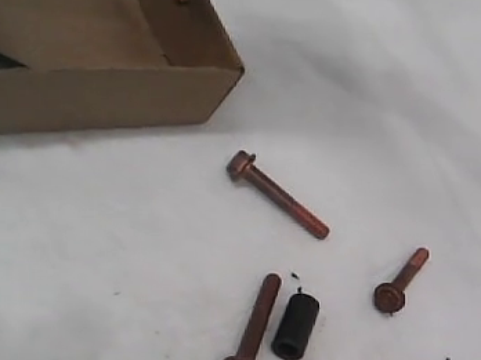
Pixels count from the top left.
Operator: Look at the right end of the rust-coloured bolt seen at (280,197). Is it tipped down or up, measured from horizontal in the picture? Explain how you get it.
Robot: Ends: right (327,236); left (232,158)
Result: down
